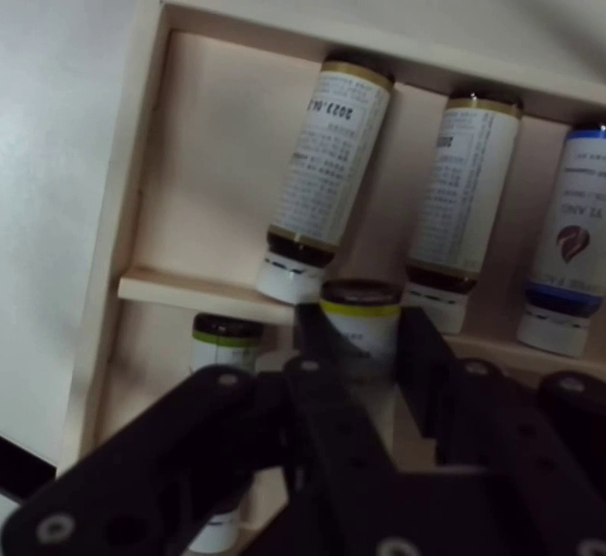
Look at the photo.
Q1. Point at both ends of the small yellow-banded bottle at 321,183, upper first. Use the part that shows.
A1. 365,55 and 282,300

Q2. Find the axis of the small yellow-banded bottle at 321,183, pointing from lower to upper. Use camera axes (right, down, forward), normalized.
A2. x=0.32, y=-0.94, z=-0.13

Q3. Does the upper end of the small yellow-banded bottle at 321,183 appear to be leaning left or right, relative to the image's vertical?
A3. Right.

